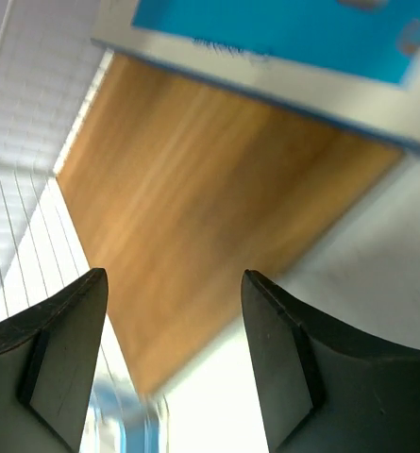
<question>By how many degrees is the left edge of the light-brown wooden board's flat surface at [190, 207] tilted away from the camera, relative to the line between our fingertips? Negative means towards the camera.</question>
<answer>48</answer>
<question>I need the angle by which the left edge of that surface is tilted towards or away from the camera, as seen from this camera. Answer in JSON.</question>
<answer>{"direction": "away", "degrees": 46}</answer>
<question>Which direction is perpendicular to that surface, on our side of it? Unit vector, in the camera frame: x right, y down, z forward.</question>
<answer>[-0.67, -0.07, -0.74]</answer>
